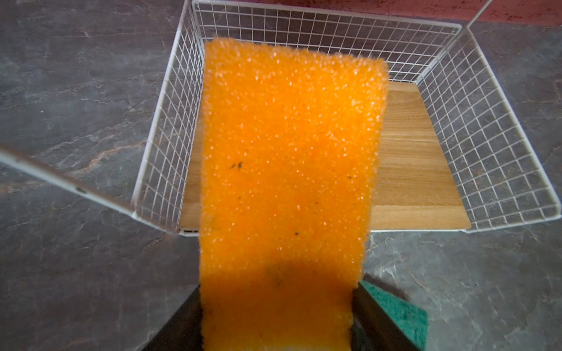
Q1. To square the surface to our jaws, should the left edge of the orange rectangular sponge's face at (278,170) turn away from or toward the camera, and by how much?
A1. Turn it away from the camera by 5°

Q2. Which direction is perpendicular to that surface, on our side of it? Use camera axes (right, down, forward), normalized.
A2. [0.11, 0.09, -0.99]

